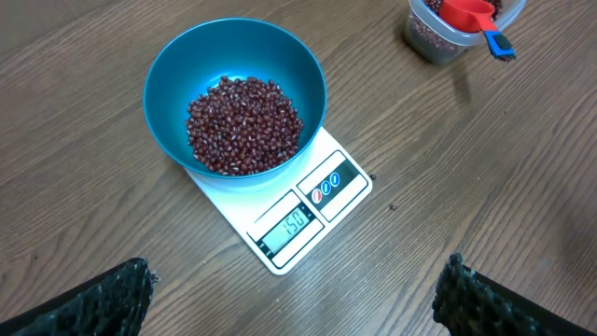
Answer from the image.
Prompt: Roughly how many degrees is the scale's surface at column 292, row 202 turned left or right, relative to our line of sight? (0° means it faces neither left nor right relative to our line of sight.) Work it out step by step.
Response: Normal (right, down, forward): x=0.15, y=-0.23, z=-0.96
Result: right by 8 degrees

